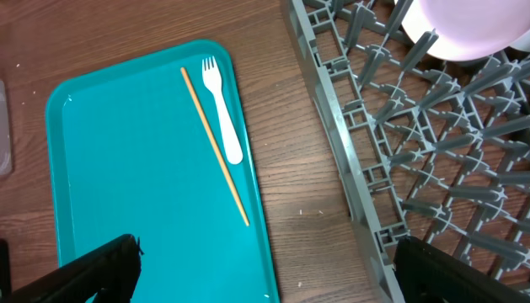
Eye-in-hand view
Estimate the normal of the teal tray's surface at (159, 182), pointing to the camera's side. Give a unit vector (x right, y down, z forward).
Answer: (-0.19, -0.11, -0.98)
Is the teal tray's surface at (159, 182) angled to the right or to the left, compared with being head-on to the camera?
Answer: To the left.
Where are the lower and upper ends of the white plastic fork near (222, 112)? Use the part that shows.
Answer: (237, 163) and (206, 58)
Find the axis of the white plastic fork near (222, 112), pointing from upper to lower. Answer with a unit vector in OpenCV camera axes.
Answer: (0.29, 0.95, -0.15)
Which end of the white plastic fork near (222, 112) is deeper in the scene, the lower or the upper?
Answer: The upper end.
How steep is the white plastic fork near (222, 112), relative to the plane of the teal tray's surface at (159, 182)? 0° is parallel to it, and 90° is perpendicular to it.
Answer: 0°.
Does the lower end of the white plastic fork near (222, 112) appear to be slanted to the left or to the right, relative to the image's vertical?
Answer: To the right.
